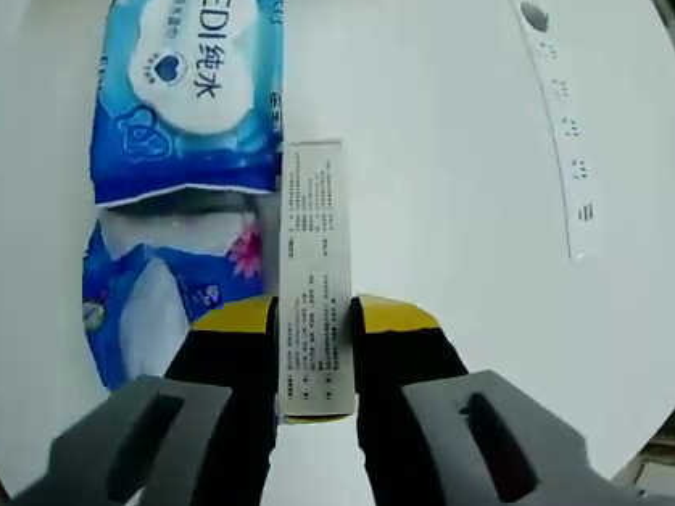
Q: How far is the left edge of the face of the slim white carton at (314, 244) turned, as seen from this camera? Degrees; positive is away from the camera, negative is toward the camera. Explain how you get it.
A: Normal (right, down, forward): (0.05, -0.33, -0.94)
Result: 0
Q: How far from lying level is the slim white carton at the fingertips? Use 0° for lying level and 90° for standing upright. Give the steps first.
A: Ends: upper (312, 141); lower (318, 423)
Axis, lower to upper (right, down, forward): (-0.05, -0.95, 0.31)
Up: (0.21, 0.04, -0.98)
Result: 20 degrees
